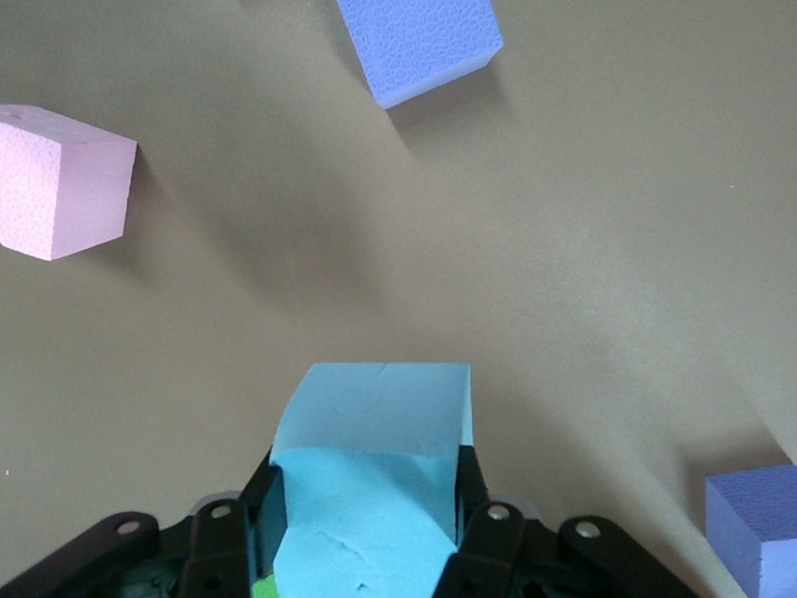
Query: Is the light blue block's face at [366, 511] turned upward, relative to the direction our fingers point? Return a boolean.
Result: false
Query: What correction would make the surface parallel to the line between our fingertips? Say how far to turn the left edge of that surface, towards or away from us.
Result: turn it 9 degrees towards us
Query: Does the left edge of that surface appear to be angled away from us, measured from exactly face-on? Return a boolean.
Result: true
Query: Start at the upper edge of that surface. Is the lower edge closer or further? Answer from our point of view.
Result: further
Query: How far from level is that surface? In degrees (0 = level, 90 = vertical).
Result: 8 degrees
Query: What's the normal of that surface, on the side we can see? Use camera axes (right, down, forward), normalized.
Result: x=-0.16, y=0.24, z=-0.96
